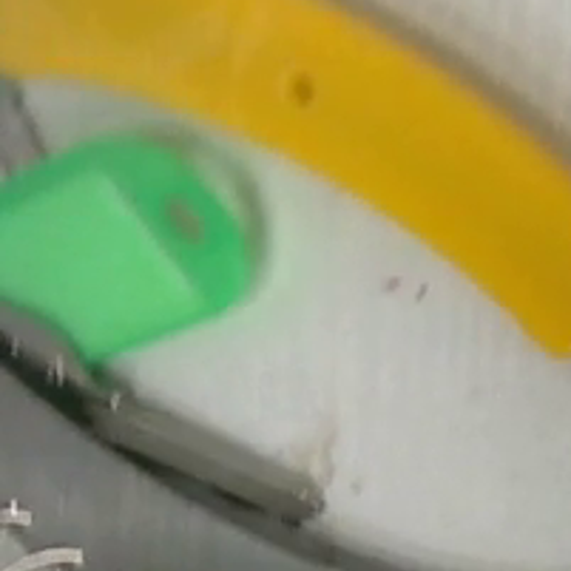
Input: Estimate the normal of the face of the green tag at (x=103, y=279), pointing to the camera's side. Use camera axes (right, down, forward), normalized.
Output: x=-0.61, y=0.33, z=-0.72
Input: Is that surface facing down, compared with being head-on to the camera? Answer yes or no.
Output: Yes.
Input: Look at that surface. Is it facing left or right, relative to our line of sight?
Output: Left.
